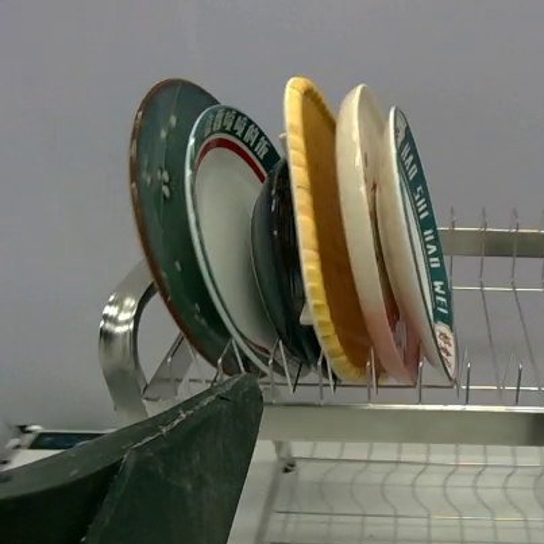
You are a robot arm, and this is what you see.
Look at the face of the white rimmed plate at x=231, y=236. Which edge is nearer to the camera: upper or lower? the lower edge
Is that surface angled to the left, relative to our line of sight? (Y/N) N
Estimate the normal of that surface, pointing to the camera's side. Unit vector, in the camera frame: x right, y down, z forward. [0.86, -0.31, -0.41]
